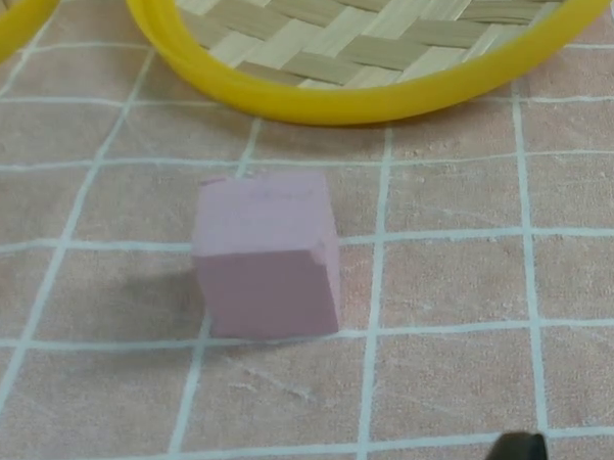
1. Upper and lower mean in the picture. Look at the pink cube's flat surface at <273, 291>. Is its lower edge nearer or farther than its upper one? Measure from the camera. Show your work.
Normal (right, down, forward): x=-0.08, y=0.66, z=-0.74
Result: farther
